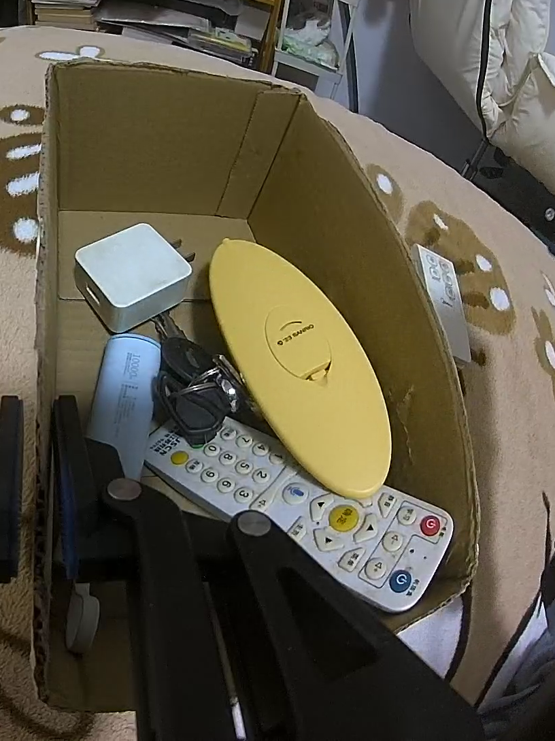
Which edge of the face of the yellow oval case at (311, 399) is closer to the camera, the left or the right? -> the left edge
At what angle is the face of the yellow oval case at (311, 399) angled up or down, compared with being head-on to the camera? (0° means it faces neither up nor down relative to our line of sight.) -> 24° up
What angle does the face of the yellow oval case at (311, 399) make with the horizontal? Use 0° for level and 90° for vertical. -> 11°
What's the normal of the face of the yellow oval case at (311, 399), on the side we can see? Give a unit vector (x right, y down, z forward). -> [0.22, -0.44, -0.87]
